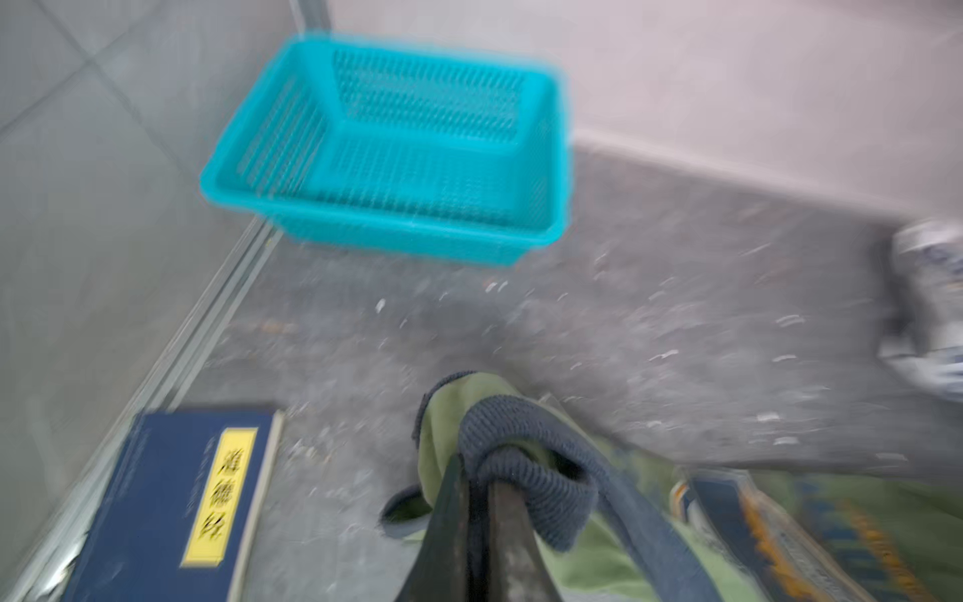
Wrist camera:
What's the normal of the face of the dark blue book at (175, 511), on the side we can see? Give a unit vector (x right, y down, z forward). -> x=0.06, y=-0.45, z=-0.89
